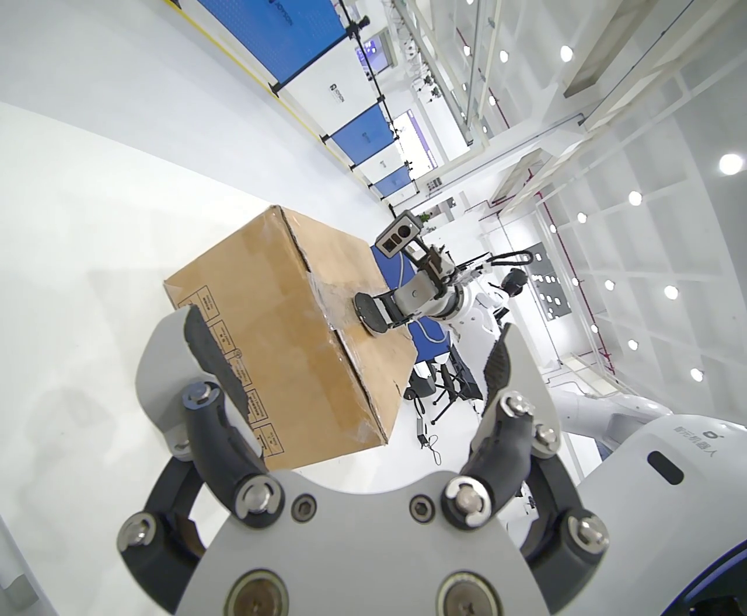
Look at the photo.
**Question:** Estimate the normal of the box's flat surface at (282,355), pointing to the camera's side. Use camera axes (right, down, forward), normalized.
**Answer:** x=-0.23, y=0.09, z=-0.97

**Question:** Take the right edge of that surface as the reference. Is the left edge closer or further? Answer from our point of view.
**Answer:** further

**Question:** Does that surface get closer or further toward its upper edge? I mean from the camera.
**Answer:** closer

